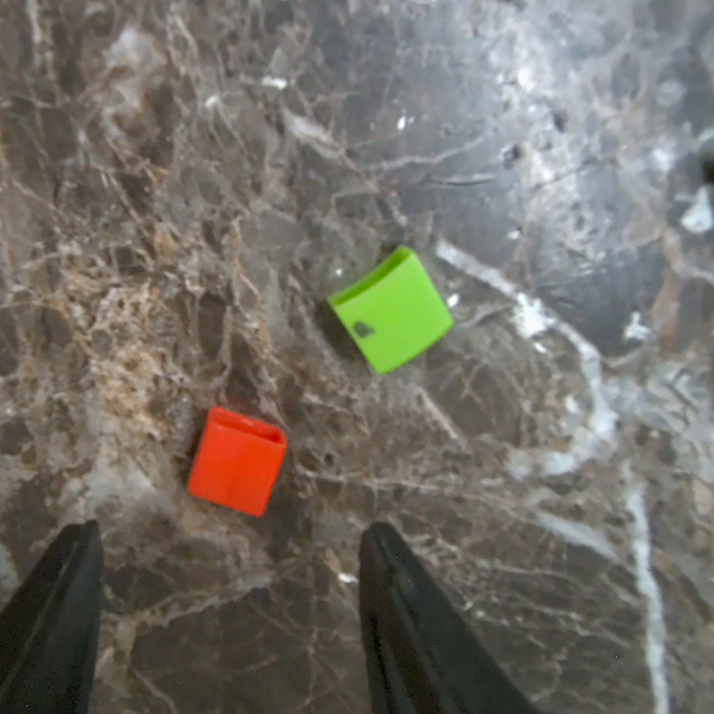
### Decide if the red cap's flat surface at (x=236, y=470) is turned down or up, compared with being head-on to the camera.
Down.

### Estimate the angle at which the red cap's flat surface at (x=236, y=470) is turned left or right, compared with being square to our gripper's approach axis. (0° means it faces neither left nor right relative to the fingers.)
Left by 2°.

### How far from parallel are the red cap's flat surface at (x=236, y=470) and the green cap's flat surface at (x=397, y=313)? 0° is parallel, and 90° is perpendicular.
1°.

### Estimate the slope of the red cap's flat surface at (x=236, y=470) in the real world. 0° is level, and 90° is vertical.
1°.

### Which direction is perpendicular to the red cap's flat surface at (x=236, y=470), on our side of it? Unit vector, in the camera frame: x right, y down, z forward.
[0.21, 0.35, -0.91]

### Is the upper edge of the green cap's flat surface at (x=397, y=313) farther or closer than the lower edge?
Closer.

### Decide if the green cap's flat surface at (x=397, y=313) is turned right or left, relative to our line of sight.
Right.

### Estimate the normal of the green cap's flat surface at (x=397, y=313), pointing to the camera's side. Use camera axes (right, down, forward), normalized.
[0.21, 0.34, -0.92]

